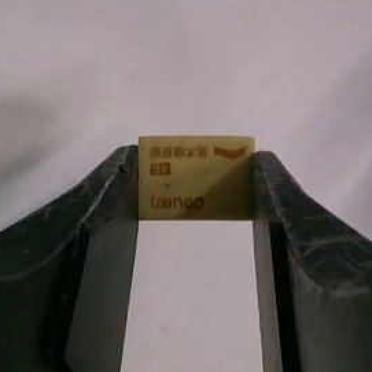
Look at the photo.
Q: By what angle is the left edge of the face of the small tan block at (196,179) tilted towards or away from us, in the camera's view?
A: Towards us by 1 degree
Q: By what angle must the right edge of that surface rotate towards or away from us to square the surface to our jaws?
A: Turn it towards us by 4 degrees
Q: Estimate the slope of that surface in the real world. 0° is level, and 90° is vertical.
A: 46 degrees
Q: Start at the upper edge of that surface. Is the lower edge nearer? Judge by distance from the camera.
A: No
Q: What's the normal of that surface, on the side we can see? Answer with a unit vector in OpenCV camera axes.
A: [0.00, 0.15, -0.99]
